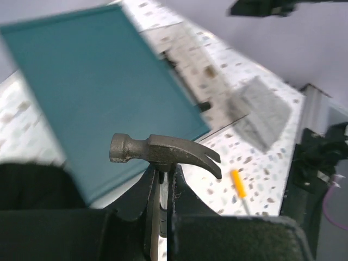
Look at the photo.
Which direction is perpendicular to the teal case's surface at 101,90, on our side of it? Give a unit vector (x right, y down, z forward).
(0.27, -0.38, -0.88)
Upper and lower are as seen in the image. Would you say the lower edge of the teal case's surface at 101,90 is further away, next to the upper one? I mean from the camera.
no
